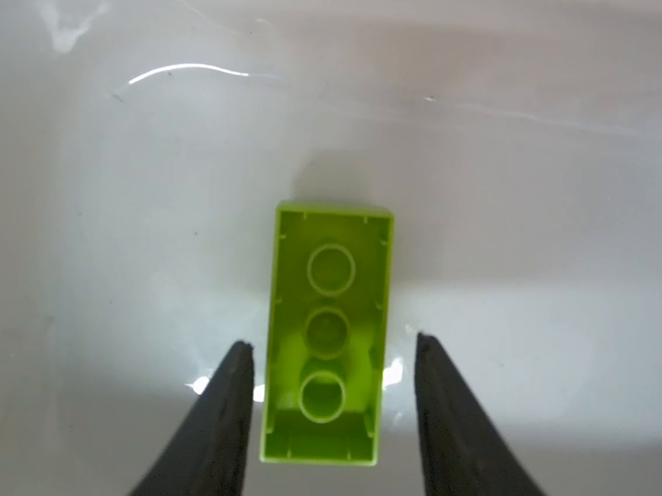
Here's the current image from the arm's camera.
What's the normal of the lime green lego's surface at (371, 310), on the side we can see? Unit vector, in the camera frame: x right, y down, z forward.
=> (0.03, 0.24, -0.97)
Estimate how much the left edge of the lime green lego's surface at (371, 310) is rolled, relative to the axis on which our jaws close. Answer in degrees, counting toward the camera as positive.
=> 3
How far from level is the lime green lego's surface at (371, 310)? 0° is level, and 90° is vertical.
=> 2 deg
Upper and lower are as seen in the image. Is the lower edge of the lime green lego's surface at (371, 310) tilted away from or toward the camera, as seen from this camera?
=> Away
